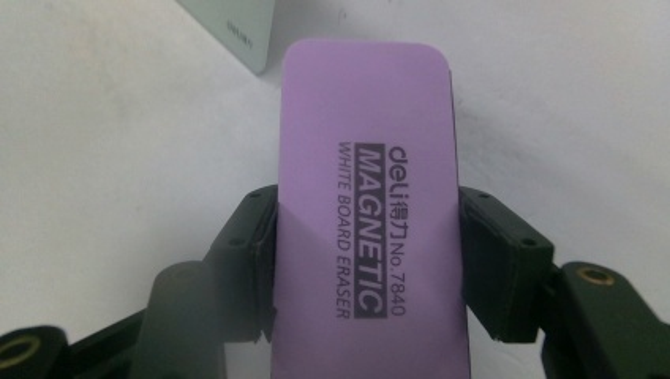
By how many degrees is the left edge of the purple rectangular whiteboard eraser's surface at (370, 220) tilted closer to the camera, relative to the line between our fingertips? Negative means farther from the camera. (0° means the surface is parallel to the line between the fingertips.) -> 0
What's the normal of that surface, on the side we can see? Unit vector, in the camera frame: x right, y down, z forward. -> x=0.01, y=-0.16, z=-0.99
